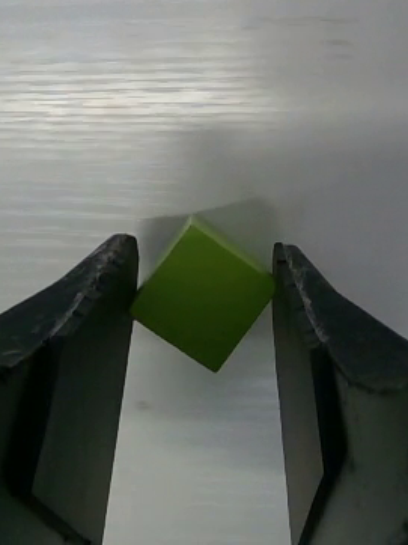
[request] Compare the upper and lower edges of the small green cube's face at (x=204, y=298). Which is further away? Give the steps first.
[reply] Normal (right, down, forward): (-0.04, 0.19, -0.98)
Result: the lower edge
